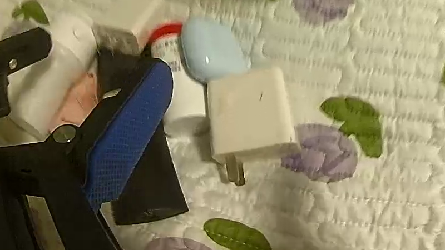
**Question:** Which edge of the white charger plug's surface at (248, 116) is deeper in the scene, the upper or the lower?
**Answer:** upper

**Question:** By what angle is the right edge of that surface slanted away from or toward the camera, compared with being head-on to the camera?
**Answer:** toward by 14°

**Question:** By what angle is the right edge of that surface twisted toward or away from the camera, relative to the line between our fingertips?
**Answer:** toward by 4°

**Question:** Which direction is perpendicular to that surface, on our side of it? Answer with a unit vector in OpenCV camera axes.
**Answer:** (-0.29, -0.33, -0.90)

